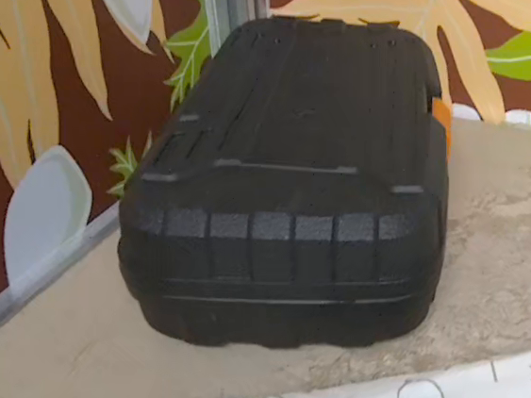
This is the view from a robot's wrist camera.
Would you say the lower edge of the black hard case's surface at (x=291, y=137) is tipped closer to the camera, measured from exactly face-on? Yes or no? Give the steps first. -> Normal (right, down, forward): x=-0.07, y=-0.84, z=-0.53
Result: yes
